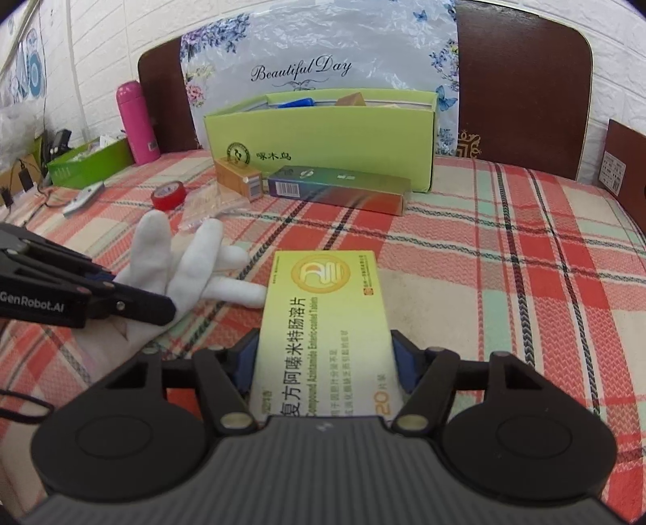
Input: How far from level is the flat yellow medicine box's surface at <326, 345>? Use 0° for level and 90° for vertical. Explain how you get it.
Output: Normal (right, down, forward): (-0.02, -0.77, -0.64)
Up: (-0.09, -0.76, -0.65)
Result: 4 deg
